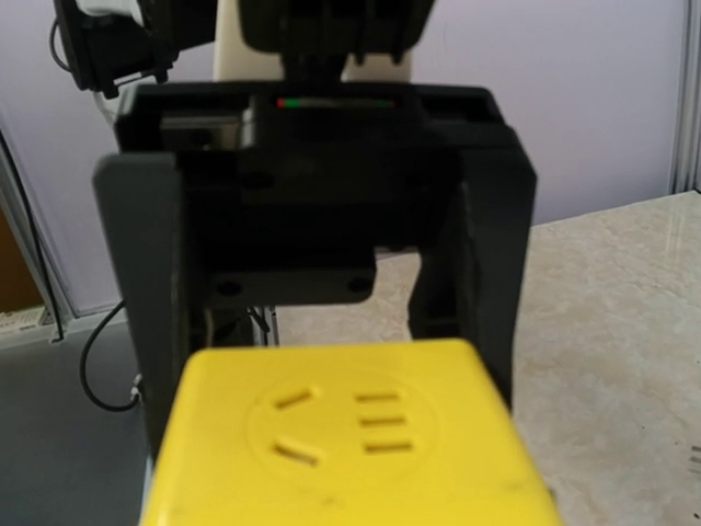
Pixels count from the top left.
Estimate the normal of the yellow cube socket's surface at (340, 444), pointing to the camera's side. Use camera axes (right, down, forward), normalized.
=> (0.02, -0.91, -0.42)
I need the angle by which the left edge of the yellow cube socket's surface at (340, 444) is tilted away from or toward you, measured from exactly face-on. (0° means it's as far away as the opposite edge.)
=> 1 deg toward me
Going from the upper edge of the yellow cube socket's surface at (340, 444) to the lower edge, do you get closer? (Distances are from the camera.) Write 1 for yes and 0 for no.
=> 1
